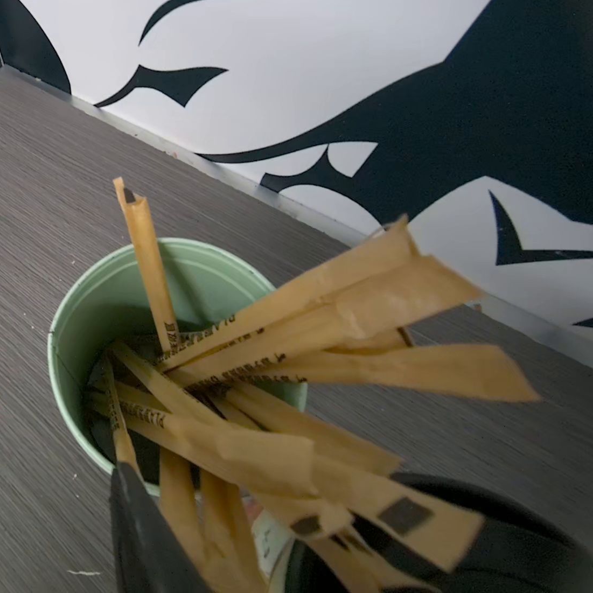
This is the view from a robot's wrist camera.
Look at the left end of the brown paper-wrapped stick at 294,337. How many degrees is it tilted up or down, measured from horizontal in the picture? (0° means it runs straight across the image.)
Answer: down by 21°
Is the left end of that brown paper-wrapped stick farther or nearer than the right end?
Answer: farther
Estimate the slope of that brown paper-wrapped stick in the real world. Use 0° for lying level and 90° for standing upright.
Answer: 56°
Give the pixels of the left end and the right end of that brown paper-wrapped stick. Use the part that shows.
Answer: 172,385 and 464,272
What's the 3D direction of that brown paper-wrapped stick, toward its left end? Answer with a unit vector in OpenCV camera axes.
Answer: [-0.77, 0.43, 0.47]
